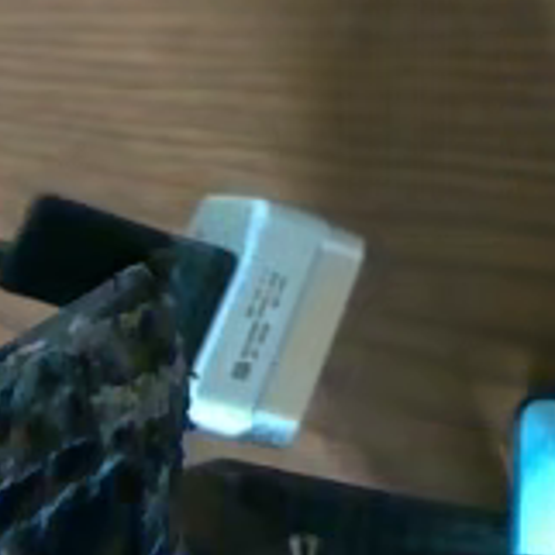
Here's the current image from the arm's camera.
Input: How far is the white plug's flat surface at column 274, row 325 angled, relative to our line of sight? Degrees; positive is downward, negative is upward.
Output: 5
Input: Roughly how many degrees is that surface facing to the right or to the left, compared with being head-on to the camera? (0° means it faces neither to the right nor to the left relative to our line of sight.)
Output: right by 22°
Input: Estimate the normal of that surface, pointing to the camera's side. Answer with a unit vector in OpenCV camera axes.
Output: [0.38, 0.04, -0.92]
